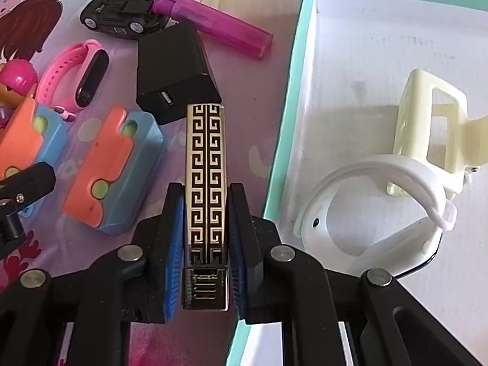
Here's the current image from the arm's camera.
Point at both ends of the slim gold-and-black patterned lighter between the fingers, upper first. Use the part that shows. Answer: column 207, row 102 and column 205, row 310
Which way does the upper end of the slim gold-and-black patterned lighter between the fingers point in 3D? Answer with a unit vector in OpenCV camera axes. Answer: x=-0.03, y=-0.98, z=0.18
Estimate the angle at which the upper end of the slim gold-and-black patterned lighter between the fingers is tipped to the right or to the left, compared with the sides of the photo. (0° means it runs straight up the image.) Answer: Right by 1°.
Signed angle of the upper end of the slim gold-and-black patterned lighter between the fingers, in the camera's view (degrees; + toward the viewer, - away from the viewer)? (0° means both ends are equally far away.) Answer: -7
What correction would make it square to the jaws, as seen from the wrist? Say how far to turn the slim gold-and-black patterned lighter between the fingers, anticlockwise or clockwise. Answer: Turn it anticlockwise by 1°.
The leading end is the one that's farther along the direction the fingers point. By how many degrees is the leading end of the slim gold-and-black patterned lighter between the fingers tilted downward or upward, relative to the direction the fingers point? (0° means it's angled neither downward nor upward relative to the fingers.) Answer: Up by 52°.
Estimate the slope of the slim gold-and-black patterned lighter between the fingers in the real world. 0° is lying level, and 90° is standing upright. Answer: 9°.
